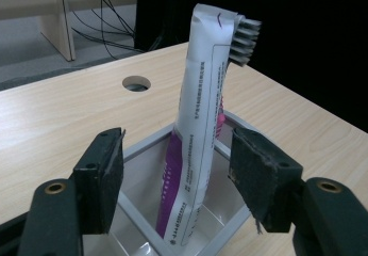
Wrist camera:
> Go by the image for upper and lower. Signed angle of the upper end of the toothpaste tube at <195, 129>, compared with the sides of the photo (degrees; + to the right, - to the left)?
11
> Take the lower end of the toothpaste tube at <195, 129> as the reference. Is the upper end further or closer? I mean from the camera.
closer
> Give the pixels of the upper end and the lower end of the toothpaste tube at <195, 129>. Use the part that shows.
<218, 6> and <171, 249>
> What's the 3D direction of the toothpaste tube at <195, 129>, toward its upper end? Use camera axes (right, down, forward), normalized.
(0.15, -0.90, -0.41)
